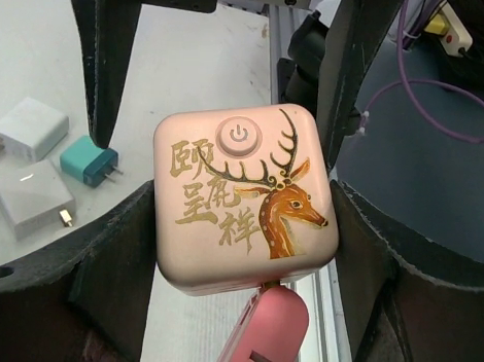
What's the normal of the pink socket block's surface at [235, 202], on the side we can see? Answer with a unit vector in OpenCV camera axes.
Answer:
x=0.03, y=-0.28, z=-0.96
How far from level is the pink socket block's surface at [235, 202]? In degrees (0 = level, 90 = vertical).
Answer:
23°.
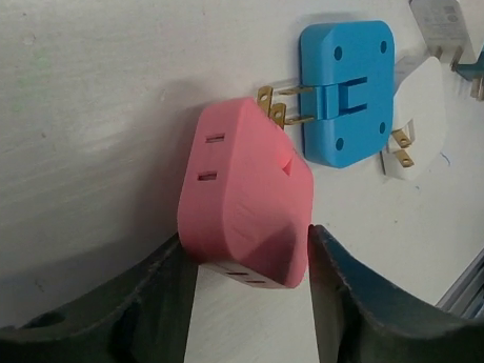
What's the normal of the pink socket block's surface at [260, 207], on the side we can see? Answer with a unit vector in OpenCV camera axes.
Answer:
x=0.80, y=-0.05, z=-0.60
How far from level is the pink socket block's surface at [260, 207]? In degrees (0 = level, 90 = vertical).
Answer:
19°.
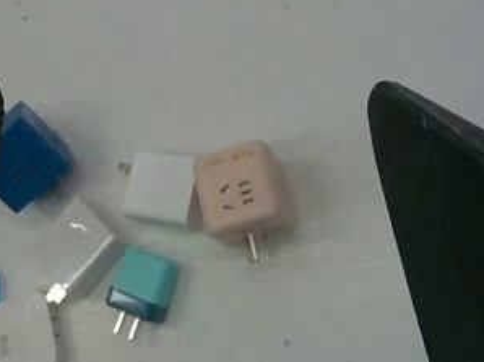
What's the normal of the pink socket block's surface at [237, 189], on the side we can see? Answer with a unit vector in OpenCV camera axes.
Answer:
x=-0.26, y=-0.26, z=-0.93
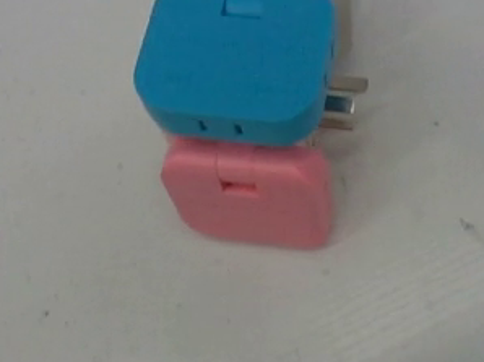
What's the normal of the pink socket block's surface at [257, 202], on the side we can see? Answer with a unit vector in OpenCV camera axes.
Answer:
x=-0.20, y=0.86, z=-0.48
